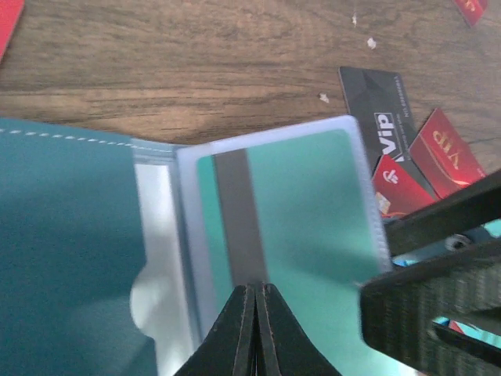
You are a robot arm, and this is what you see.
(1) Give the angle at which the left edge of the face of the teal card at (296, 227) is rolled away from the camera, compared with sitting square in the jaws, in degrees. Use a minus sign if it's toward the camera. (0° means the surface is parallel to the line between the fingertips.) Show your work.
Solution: Normal (right, down, forward): x=-0.08, y=-0.19, z=-0.98
Line between the fingertips: x=1.00, y=-0.01, z=-0.02
Result: 3
